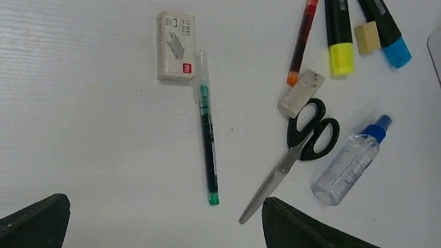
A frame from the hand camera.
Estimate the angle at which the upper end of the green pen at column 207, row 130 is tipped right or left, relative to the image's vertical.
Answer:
5° left
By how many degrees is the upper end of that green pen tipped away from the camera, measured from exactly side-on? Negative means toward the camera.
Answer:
1
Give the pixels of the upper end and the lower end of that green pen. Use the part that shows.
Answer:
column 200, row 52 and column 214, row 205
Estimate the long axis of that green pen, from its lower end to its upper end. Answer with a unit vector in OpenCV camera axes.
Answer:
[-0.10, -0.99, 0.03]
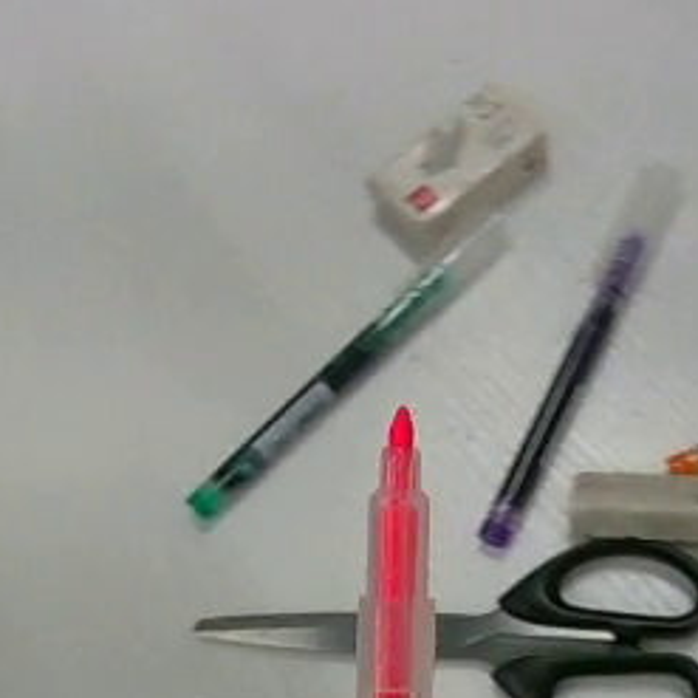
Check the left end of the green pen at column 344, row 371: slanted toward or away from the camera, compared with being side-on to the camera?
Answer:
toward the camera
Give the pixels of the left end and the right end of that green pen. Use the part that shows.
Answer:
column 193, row 512 and column 503, row 224
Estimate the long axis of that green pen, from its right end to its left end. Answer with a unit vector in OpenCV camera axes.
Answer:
[-0.72, 0.65, -0.24]
